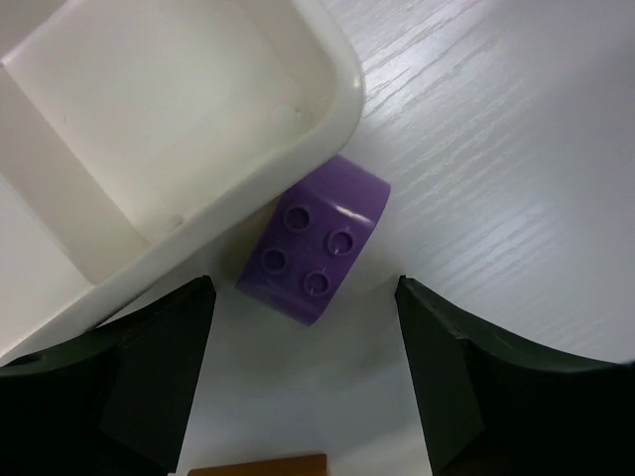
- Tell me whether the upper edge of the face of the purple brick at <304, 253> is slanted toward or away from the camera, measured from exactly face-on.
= Toward.
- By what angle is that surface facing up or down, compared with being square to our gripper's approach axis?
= Up by 35°.
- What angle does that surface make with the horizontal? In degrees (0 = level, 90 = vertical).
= 1°.
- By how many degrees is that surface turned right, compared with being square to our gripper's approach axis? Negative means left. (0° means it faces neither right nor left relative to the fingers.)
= -1
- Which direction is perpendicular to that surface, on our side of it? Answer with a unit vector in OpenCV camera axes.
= [-0.02, 0.25, -0.97]
